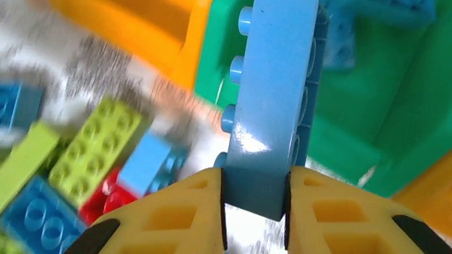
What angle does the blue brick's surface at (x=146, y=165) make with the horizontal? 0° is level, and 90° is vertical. 2°
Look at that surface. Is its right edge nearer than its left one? Yes
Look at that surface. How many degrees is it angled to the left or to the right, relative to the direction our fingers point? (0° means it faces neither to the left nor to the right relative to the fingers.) 6° to the left
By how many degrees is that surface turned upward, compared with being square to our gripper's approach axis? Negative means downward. 40
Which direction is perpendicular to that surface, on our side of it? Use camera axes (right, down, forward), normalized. (-0.16, -0.06, -0.98)
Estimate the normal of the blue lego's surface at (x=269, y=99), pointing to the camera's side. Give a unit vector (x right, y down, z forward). (-0.32, 0.15, -0.93)
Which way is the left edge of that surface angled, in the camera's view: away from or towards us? Away from us
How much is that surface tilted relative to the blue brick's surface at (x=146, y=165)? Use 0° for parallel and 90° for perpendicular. 15°
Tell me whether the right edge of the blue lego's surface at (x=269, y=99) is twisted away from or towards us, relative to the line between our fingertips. Towards us
